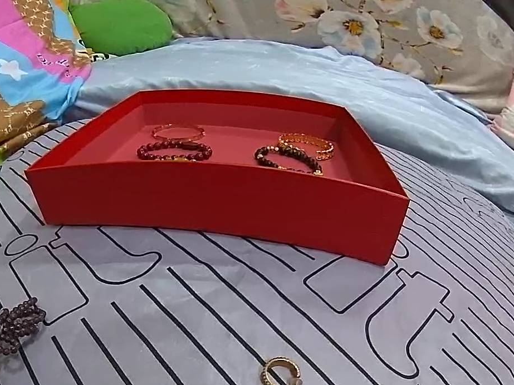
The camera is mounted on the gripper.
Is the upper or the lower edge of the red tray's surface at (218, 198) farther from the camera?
The lower edge

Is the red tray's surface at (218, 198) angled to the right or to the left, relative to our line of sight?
To the left

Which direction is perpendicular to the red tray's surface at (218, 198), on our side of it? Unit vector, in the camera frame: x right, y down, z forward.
x=-0.09, y=0.49, z=-0.87

